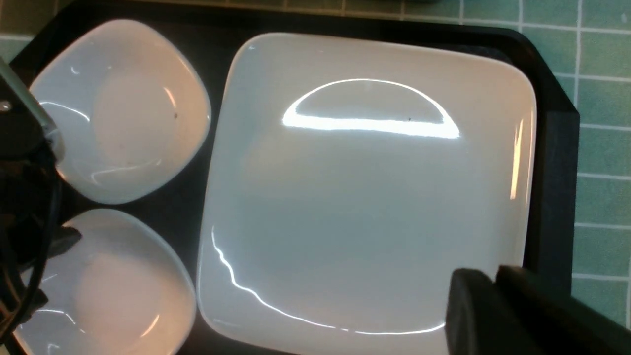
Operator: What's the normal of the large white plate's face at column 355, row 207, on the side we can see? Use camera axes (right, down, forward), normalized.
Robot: (-0.03, -0.07, -1.00)
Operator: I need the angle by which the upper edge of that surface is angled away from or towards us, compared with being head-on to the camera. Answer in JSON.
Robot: {"direction": "none", "degrees": 0}
